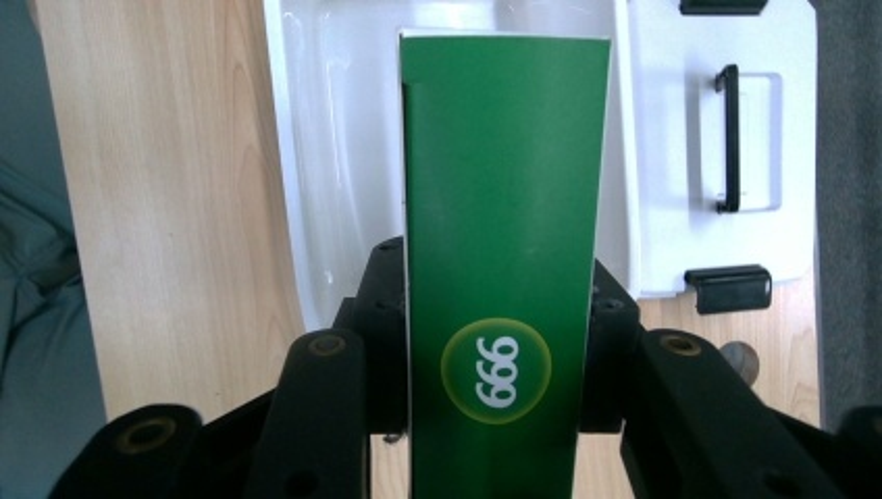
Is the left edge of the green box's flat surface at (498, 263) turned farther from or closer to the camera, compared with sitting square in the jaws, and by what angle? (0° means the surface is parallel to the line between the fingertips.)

0 degrees

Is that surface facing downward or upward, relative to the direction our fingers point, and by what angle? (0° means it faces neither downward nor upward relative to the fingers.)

4 degrees up

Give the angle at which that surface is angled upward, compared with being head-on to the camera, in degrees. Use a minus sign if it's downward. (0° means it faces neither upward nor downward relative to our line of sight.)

-15

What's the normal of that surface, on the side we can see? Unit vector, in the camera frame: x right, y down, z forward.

(0.01, 0.23, -0.97)

